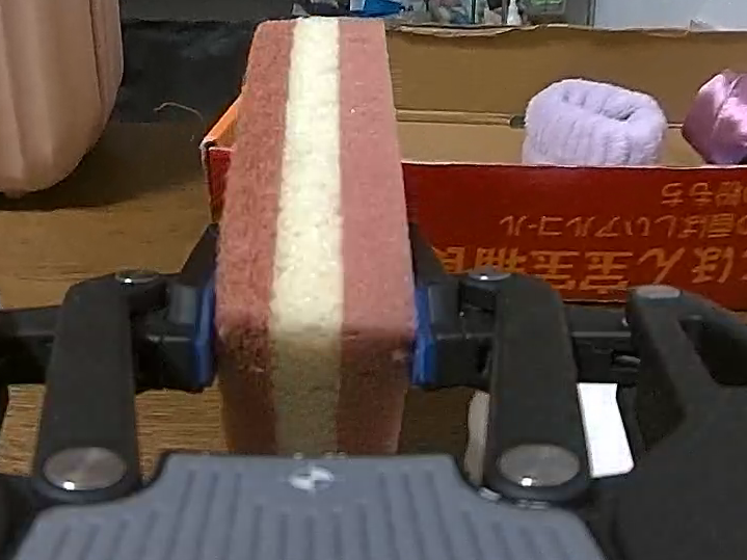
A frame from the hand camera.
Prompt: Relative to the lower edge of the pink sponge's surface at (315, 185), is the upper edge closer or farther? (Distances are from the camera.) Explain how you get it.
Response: Normal (right, down, forward): [0.05, -0.66, -0.75]
Result: Farther.

